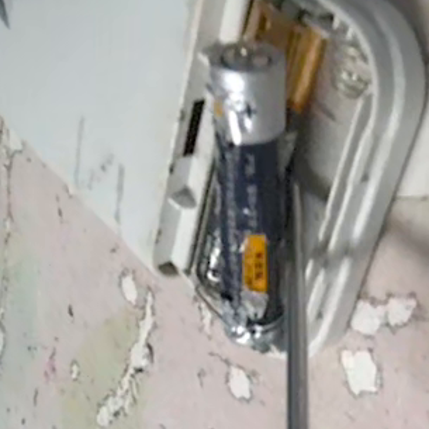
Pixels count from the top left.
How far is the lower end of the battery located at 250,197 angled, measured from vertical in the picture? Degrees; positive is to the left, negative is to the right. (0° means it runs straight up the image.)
0

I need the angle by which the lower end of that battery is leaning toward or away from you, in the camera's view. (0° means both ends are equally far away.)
Away by 15°

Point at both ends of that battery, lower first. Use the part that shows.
249,346 and 251,41

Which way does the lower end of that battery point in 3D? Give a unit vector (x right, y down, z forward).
[0.00, 0.96, 0.27]

